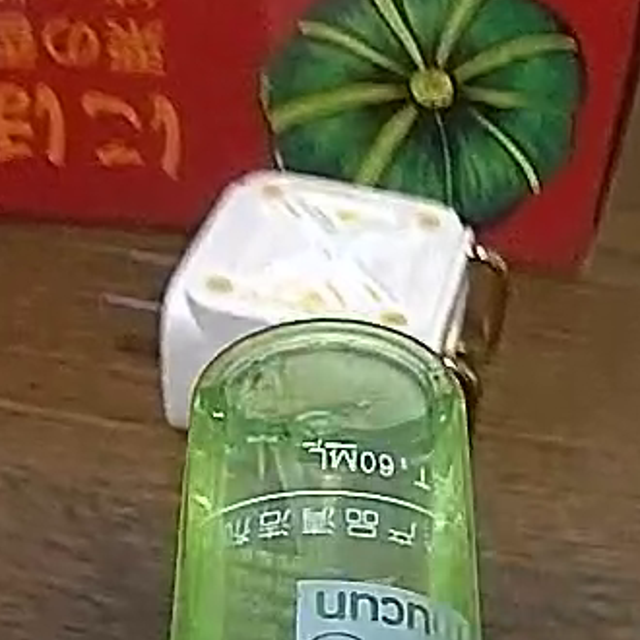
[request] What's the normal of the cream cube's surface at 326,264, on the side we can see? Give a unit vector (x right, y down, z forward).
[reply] [0.04, -0.75, -0.66]
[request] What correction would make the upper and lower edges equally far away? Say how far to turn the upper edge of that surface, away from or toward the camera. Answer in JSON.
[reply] {"turn": "toward", "degrees": 52}
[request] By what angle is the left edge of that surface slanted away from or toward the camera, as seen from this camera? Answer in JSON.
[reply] {"direction": "toward", "degrees": 4}
